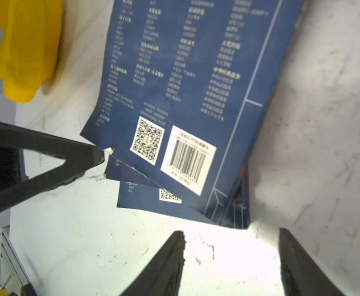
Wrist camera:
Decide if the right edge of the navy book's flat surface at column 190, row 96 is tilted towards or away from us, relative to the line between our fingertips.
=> Towards
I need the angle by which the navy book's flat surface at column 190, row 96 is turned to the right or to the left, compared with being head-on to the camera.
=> Left by 37°
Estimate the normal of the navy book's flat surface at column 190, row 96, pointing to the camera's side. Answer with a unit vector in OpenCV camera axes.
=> x=-0.64, y=0.05, z=-0.77
